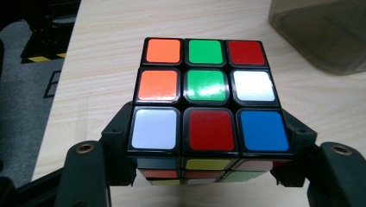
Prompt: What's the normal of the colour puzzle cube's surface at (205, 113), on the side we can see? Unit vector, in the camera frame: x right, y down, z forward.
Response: (0.02, -0.48, -0.88)

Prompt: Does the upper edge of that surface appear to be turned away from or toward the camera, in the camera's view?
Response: Away from the camera

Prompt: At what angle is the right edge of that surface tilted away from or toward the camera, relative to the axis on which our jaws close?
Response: 1 degree away from the camera

